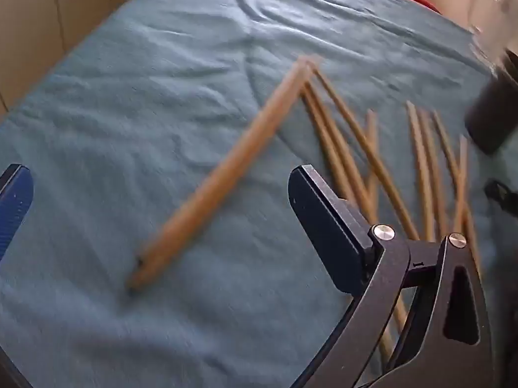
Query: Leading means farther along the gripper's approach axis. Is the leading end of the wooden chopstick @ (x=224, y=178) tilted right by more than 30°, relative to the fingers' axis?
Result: yes
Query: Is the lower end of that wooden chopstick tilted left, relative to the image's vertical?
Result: yes
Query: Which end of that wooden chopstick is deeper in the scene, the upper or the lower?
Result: the upper end
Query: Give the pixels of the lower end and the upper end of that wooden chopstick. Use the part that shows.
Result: (x=126, y=286) and (x=309, y=58)
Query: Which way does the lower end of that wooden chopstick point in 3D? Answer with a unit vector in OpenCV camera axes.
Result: [-0.45, 0.70, -0.56]
